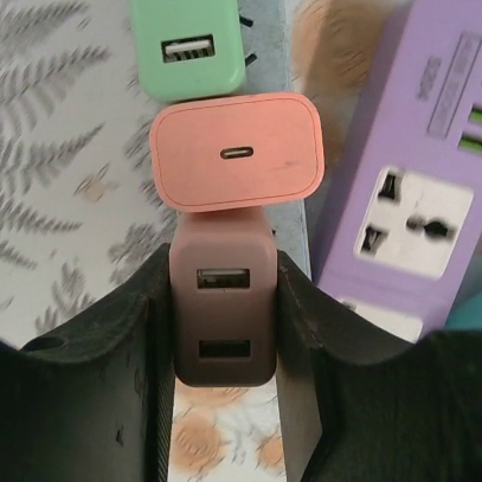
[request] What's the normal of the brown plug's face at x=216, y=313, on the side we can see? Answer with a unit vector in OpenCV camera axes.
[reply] (0.00, 0.23, -0.97)
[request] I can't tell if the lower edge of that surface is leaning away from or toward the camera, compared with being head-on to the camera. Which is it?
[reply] Away.
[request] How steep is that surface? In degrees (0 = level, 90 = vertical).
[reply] 2°.
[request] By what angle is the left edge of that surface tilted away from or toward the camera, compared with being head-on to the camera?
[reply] Away by 3°.
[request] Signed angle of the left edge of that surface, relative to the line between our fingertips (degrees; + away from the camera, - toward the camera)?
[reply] 1
